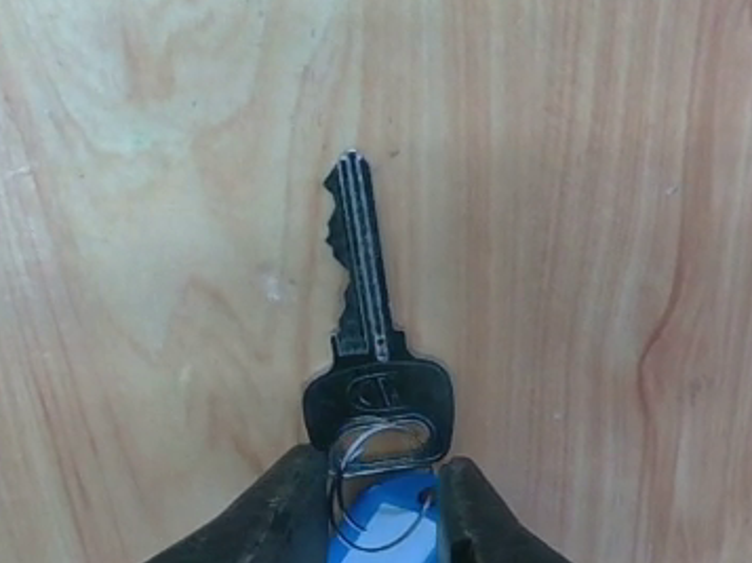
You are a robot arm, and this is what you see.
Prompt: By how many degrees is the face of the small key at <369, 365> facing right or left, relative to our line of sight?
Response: 3 degrees right

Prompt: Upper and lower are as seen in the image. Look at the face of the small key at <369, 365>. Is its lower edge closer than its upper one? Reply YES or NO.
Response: NO

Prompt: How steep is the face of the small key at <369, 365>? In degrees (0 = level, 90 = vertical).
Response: 3 degrees

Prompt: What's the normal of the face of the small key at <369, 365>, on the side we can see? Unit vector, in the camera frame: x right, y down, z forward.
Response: (0.05, 0.31, -0.95)

